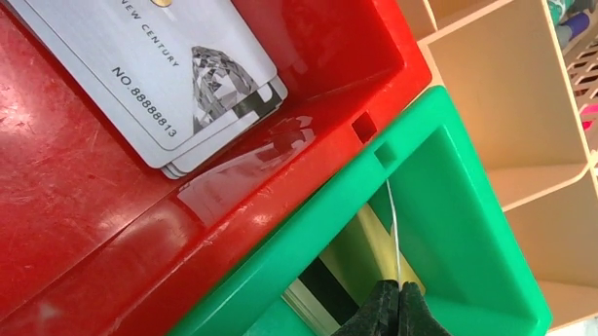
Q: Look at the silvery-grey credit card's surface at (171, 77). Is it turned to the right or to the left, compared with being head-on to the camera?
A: to the right
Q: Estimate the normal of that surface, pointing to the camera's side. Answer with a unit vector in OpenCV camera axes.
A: x=0.44, y=-0.06, z=-0.89
